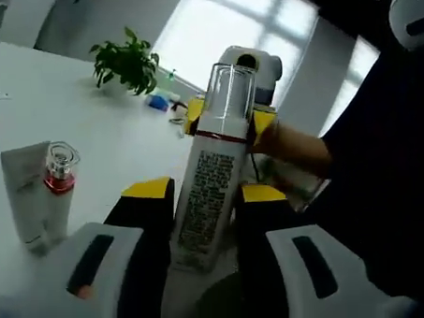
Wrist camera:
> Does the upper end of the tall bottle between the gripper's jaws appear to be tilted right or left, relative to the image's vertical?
Right
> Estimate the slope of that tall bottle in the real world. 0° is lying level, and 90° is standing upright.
63 deg
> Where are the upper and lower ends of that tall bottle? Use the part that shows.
column 236, row 66 and column 188, row 269
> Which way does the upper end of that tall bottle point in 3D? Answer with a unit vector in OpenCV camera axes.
[0.22, -0.98, 0.03]
